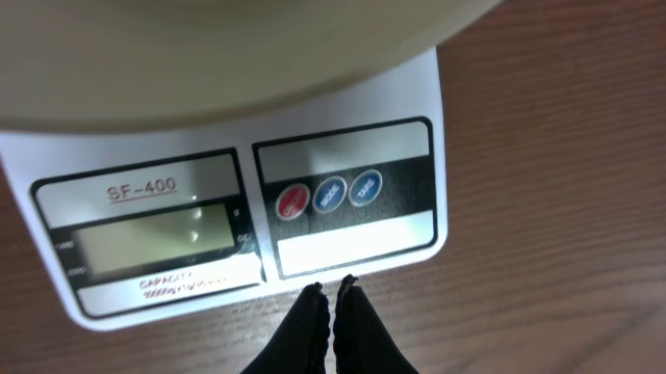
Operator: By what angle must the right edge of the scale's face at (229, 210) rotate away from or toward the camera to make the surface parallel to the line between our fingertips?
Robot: turn it toward the camera by 10 degrees
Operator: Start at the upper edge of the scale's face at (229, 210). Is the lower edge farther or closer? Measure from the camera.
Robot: farther
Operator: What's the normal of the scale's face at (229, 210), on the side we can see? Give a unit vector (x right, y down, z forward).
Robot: (0.17, 0.25, -0.95)
